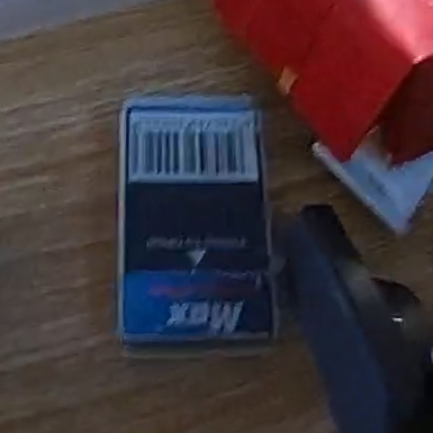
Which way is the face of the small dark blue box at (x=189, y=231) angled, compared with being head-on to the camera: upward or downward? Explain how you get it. Normal (right, down, forward): (0.11, -0.37, -0.92)
Result: up
